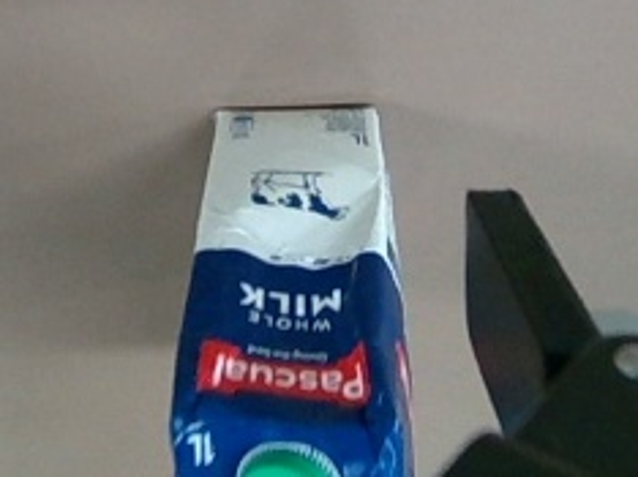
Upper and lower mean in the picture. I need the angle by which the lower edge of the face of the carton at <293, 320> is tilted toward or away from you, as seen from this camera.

Toward me by 47 degrees

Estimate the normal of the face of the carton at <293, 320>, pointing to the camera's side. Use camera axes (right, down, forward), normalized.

[0.01, -0.78, -0.63]

